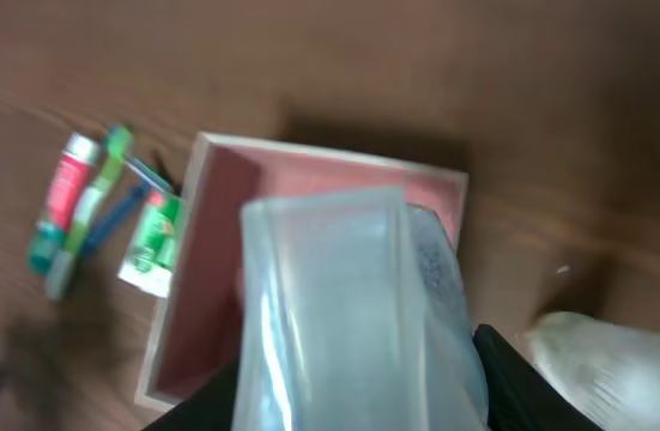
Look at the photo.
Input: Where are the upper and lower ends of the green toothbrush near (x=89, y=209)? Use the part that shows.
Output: (x=128, y=129) and (x=45, y=298)
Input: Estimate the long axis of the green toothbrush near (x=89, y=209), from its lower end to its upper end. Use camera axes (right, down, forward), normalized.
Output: x=0.40, y=-0.92, z=0.03
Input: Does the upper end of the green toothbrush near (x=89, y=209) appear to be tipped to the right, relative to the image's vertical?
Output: yes
